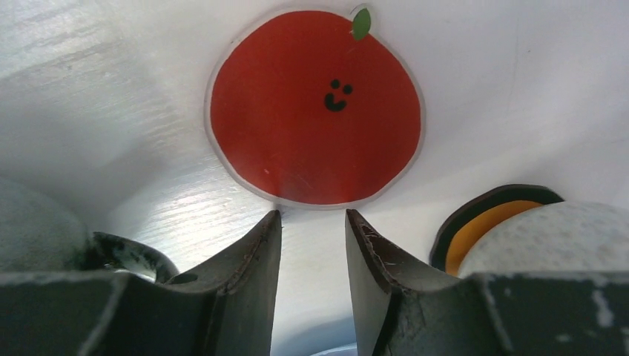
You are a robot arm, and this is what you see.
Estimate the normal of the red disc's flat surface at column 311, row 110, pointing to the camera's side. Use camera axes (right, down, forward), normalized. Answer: [0.09, 0.54, -0.83]
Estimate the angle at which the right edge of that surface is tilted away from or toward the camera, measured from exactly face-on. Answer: 5° away from the camera
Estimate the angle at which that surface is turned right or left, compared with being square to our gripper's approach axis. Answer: 6° right
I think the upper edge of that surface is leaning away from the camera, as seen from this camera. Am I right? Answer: No
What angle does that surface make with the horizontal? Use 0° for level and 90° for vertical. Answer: 0°
